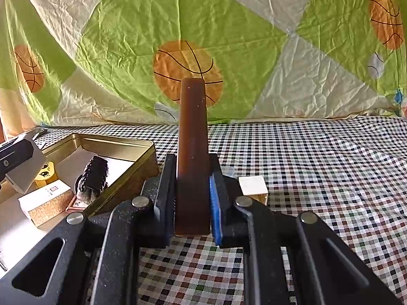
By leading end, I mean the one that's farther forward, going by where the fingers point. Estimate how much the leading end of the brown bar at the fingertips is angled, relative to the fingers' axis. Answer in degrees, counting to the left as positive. -2
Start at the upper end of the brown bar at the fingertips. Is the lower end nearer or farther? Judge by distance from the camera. Nearer.
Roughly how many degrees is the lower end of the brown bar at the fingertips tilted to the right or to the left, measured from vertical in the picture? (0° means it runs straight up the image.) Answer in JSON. {"direction": "left", "degrees": 1}
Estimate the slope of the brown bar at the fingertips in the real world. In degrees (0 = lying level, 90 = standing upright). 36°.
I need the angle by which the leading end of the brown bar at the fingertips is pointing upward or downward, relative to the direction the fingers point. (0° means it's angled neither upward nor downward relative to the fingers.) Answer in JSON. {"direction": "up", "degrees": 37}
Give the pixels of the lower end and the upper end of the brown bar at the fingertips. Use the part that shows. (191, 236) and (194, 78)
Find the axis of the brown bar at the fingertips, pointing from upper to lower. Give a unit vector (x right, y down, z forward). (0.01, 0.90, -0.44)
